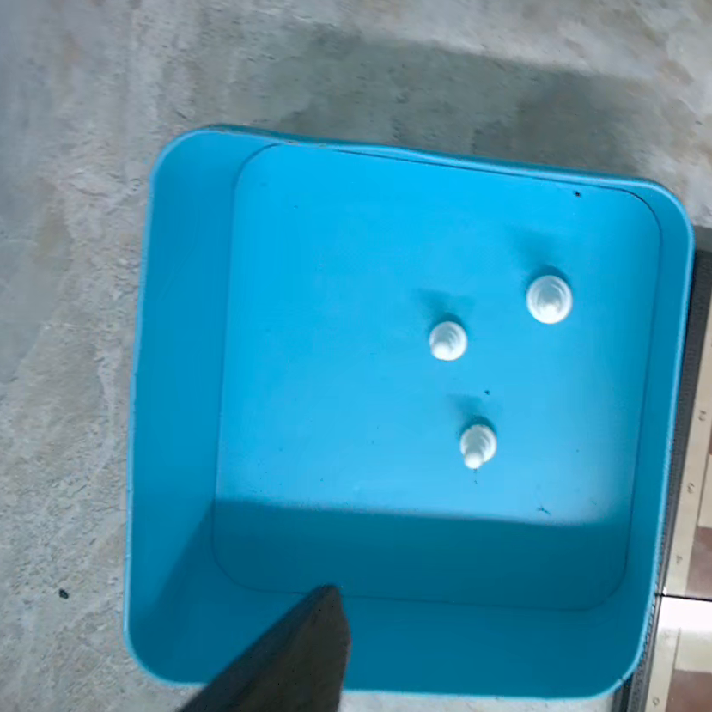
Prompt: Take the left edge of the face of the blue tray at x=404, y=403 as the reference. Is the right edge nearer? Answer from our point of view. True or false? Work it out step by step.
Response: Normal (right, down, forward): x=-0.29, y=0.18, z=-0.94
Result: true

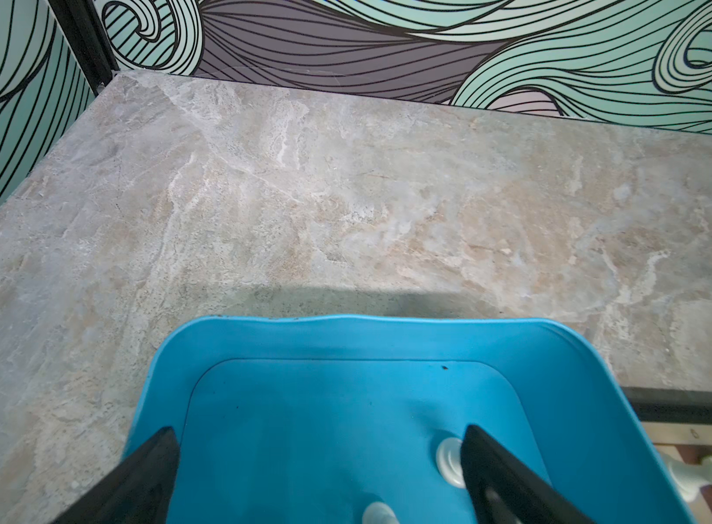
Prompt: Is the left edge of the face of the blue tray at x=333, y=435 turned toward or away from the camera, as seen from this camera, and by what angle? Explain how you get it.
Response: Normal (right, down, forward): x=0.19, y=-0.59, z=-0.78
Result: 7° toward

